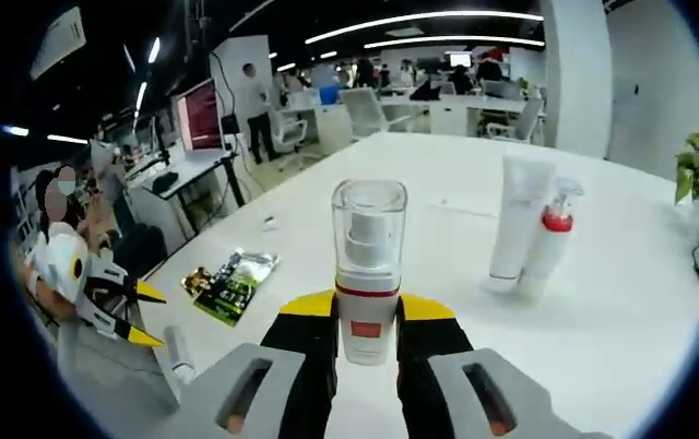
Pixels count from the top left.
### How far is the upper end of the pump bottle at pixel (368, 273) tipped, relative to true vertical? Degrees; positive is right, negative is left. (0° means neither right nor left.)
8

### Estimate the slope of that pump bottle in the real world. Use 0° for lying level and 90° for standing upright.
77 degrees

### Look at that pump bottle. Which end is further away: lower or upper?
The lower end

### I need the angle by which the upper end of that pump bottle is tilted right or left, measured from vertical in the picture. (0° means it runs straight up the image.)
1 degree right

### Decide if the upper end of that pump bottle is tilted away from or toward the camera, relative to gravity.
Away from the camera

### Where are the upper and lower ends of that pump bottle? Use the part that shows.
(368, 179) and (366, 365)

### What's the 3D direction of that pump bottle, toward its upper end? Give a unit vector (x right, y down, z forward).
x=-0.02, y=-0.92, z=-0.38

